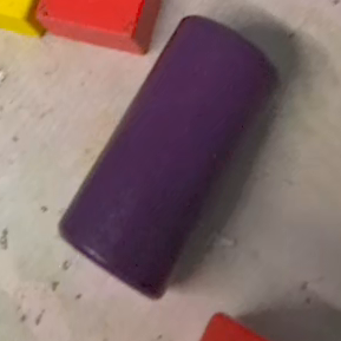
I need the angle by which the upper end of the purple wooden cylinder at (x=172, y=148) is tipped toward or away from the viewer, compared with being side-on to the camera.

Away from the viewer by 4 degrees.

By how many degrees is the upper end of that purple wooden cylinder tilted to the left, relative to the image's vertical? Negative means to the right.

-29

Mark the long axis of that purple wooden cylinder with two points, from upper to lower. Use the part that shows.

(x=236, y=32) and (x=105, y=270)

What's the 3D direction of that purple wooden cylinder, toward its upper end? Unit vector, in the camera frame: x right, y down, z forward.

(0.51, -0.86, 0.05)

